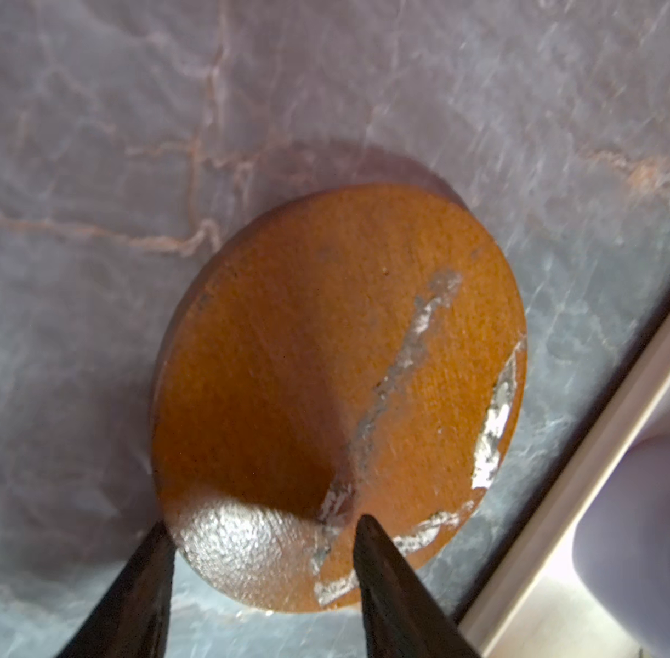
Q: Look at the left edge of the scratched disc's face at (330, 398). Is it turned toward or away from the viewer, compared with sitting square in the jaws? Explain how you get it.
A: Normal (right, down, forward): [0.41, 0.21, -0.89]
Line between the fingertips: [0.98, -0.01, 0.18]
Result: Toward the viewer.
